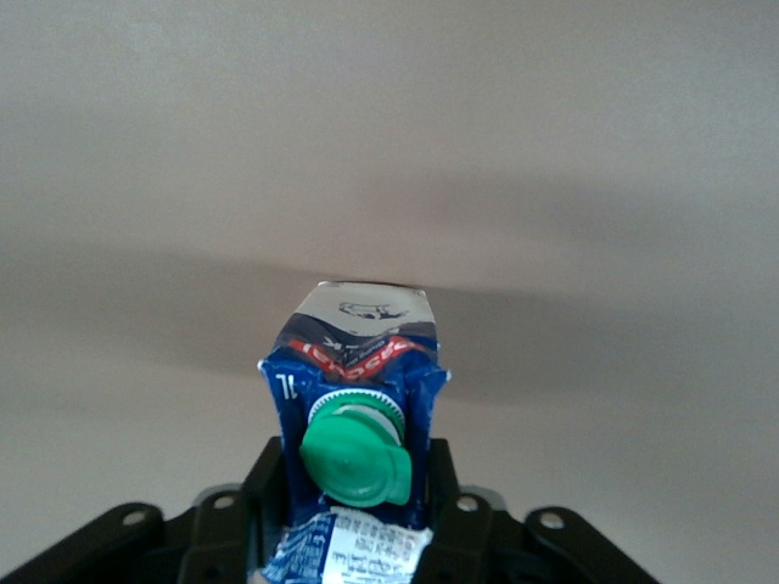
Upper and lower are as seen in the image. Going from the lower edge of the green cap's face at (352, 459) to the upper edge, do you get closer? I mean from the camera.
yes

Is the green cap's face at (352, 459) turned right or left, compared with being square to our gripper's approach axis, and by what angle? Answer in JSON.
{"direction": "left", "degrees": 12}

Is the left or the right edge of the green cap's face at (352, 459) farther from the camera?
left

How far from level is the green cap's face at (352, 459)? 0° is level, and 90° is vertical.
17 degrees

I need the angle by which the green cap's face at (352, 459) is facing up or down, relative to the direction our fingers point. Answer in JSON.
{"direction": "down", "degrees": 1}

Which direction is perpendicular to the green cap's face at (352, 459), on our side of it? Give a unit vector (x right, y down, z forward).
x=-0.21, y=0.13, z=-0.97

